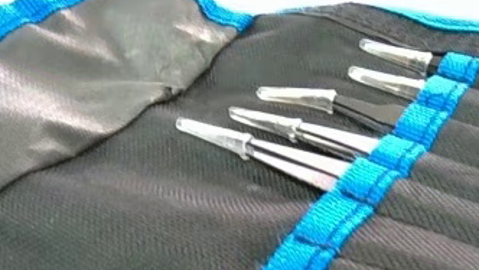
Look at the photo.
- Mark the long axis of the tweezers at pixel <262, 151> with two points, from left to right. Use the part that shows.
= <177, 120> and <344, 181>
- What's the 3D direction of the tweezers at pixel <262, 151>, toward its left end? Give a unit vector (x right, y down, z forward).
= (-0.79, -0.26, 0.55)
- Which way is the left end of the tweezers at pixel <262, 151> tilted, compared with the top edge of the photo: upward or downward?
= Upward
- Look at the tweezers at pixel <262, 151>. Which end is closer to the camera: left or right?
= The right end
